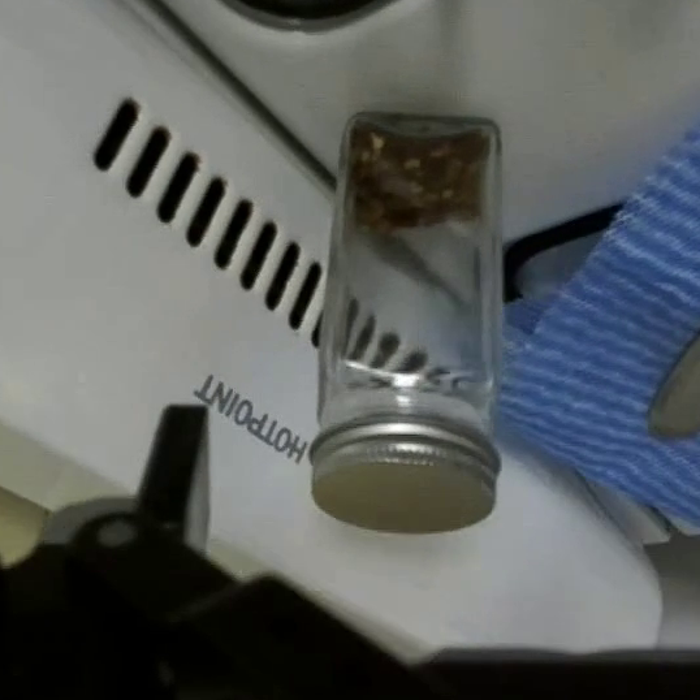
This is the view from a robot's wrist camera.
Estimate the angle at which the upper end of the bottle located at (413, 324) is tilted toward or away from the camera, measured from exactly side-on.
34 degrees away.
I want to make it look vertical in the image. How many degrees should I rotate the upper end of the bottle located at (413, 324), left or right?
Turn it 4 degrees left.
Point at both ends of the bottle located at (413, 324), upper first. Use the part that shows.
(426, 114) and (399, 532)
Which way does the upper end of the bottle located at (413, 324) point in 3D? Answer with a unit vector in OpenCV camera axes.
(0.09, -0.86, 0.51)
